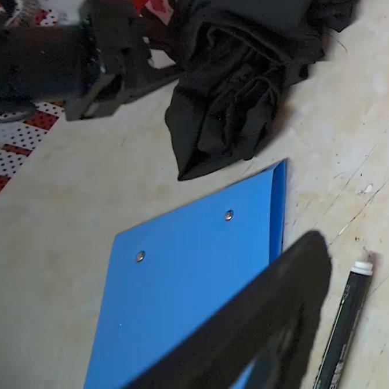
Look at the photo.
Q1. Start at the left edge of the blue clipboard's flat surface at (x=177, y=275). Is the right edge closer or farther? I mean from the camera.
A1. closer

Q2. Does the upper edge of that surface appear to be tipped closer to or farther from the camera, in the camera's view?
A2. farther from the camera

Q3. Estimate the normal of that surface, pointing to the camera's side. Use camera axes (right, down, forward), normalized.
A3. x=-0.76, y=-0.26, z=-0.60

